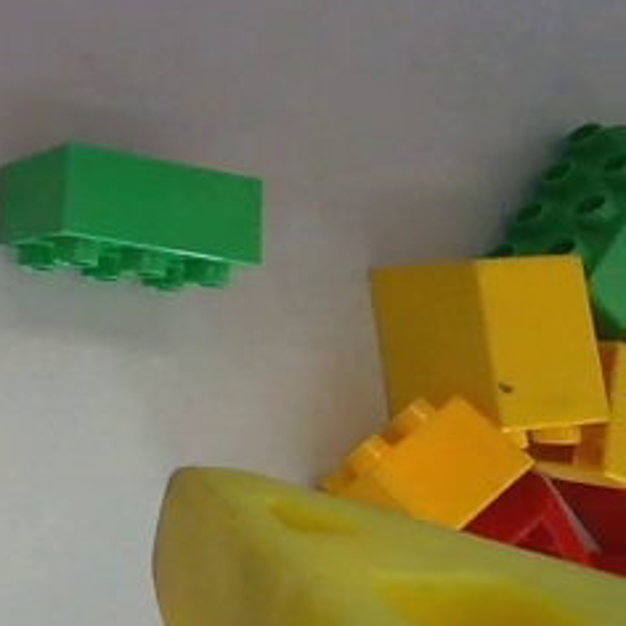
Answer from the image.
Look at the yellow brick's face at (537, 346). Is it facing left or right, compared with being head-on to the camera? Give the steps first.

Normal (right, down, forward): [0.64, -0.07, -0.76]
Result: right

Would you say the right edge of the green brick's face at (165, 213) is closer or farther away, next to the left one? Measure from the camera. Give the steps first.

Normal (right, down, forward): [0.65, -0.05, -0.76]
Result: farther away

